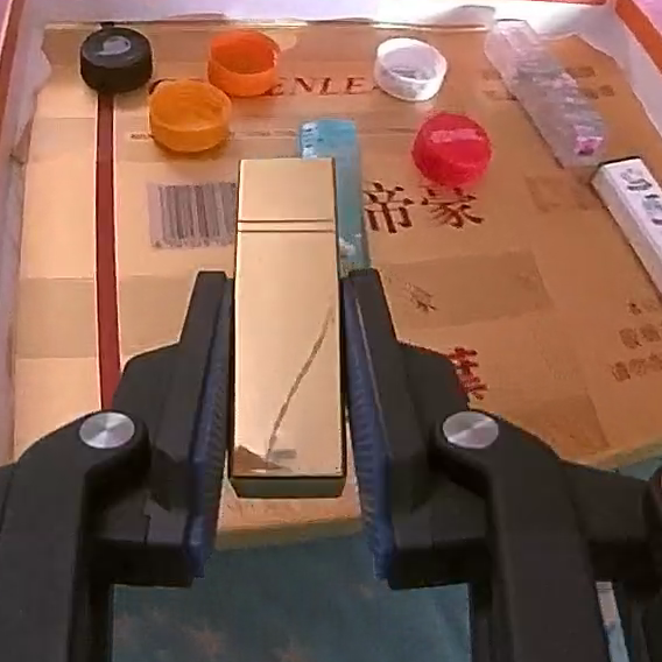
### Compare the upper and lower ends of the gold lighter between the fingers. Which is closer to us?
Lower

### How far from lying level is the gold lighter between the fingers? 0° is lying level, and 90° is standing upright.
9°

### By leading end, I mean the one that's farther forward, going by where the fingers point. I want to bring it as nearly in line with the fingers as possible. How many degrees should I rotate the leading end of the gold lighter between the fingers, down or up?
Turn it down by 37°

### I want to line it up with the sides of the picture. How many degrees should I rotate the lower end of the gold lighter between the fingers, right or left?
Turn it left by 1°

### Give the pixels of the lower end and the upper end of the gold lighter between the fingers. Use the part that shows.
(290, 497) and (284, 158)

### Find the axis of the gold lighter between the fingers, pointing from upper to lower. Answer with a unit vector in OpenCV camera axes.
(0.05, 0.94, -0.33)

